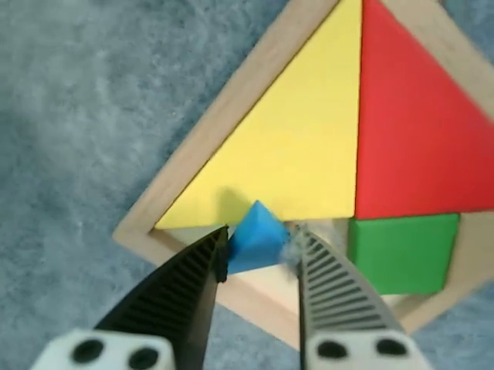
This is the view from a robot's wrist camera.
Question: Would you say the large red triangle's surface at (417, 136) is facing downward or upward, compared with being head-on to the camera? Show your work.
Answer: Normal (right, down, forward): x=-0.02, y=0.46, z=-0.89
Result: downward

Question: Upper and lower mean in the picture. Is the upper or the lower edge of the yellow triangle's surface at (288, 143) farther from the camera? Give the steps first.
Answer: Normal (right, down, forward): x=-0.03, y=0.46, z=-0.88
Result: the lower edge

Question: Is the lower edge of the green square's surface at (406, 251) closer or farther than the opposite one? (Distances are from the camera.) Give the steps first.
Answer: Normal (right, down, forward): x=-0.01, y=0.45, z=-0.89
Result: farther

